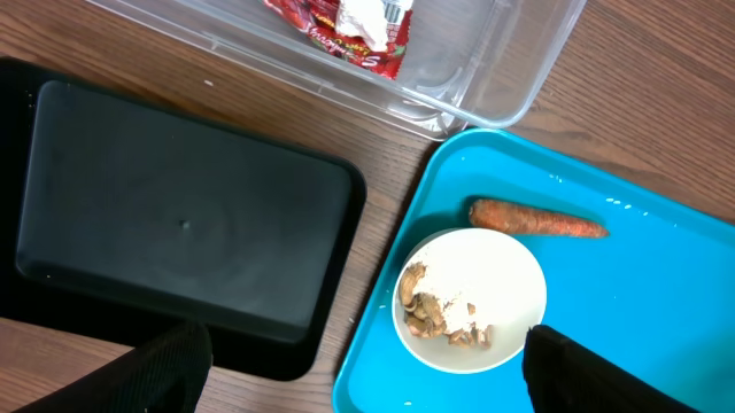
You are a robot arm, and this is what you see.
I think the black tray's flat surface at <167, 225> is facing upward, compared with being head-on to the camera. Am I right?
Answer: no
